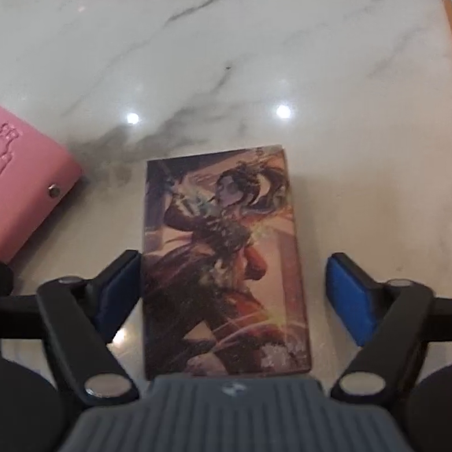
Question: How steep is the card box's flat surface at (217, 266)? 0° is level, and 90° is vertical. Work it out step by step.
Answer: Normal (right, down, forward): (-0.09, -0.45, -0.89)
Up: (-0.13, -0.38, -0.91)
Result: 4 degrees.

